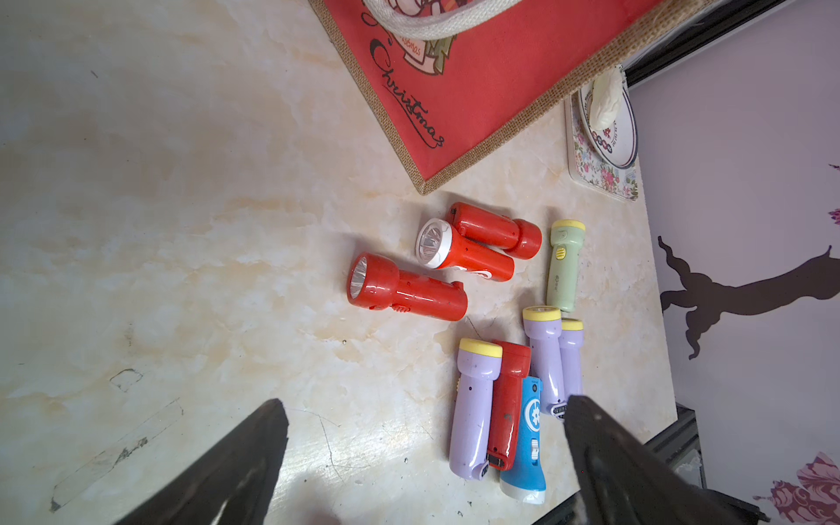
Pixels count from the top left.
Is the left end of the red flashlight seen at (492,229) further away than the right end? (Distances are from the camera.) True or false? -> False.
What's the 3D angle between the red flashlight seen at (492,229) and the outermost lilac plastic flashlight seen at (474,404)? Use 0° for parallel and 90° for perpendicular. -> 89 degrees.
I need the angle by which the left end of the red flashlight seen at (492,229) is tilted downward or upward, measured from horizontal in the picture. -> 22 degrees up.
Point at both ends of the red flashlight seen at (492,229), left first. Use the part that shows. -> (448,211) and (540,248)
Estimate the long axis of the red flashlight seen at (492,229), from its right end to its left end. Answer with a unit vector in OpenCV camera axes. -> x=-0.86, y=-0.24, z=-0.44
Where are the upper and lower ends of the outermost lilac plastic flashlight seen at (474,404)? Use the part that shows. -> (482,341) and (464,478)
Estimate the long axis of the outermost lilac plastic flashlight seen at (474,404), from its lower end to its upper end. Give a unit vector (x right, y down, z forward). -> x=0.18, y=-0.98, z=0.12
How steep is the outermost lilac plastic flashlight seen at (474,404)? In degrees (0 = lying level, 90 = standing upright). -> 5 degrees.
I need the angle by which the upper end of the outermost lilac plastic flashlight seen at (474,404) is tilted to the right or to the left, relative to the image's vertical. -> 7 degrees right.
